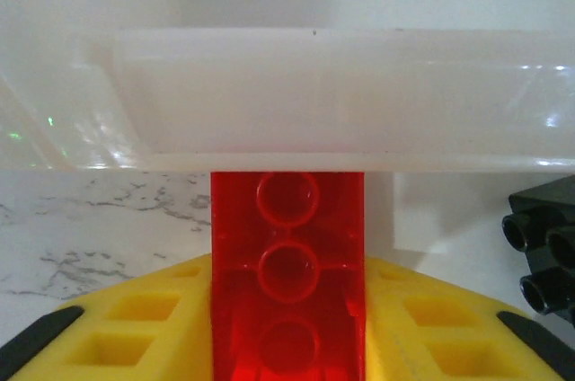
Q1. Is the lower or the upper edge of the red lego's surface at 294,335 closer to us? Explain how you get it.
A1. Normal (right, down, forward): x=-0.02, y=0.11, z=-0.99
Result: the upper edge

